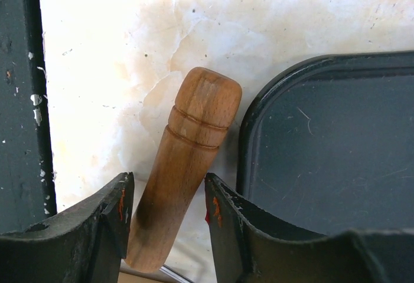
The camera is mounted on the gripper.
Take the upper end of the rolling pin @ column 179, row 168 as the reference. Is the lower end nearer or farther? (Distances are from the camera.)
farther
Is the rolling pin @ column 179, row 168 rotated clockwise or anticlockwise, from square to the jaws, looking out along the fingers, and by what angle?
clockwise by 21 degrees
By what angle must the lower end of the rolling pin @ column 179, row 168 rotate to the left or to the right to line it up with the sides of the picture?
turn it to the right by 23 degrees
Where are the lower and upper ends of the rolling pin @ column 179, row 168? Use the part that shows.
column 136, row 269 and column 218, row 73
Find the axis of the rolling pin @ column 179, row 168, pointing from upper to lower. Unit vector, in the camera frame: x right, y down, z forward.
x=-0.38, y=0.86, z=0.33
